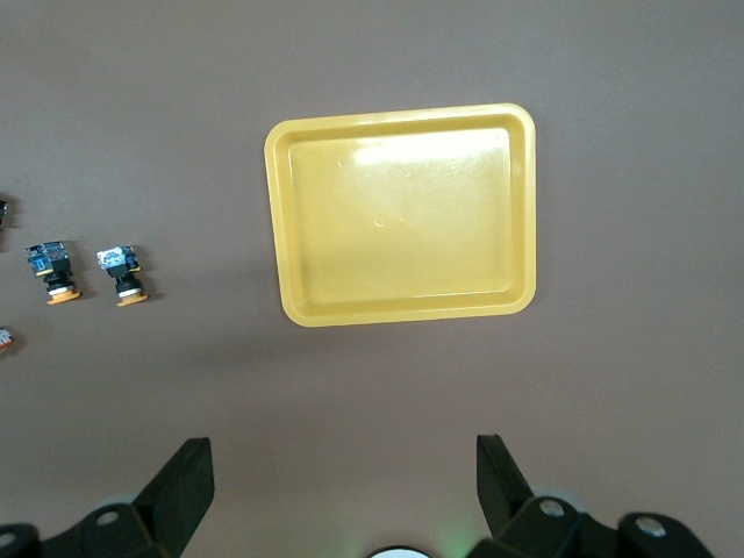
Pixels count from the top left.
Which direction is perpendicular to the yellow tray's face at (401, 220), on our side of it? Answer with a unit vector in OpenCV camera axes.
(-0.03, 0.20, -0.98)
